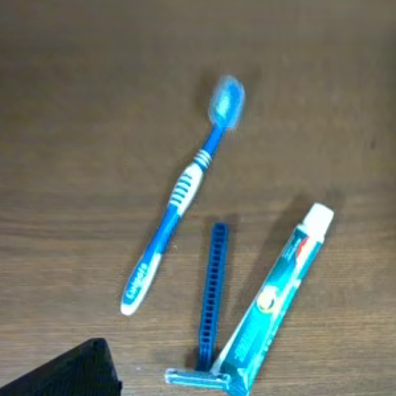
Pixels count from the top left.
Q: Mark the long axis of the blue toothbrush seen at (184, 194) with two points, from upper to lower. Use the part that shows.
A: (242, 82) and (123, 313)
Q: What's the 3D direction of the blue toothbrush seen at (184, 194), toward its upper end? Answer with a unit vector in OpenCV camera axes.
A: [0.44, -0.89, 0.06]
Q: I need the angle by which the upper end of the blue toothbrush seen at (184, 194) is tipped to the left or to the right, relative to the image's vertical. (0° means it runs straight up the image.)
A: 27° to the right
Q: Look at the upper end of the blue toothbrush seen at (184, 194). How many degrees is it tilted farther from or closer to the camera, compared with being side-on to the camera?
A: 4° farther from the camera
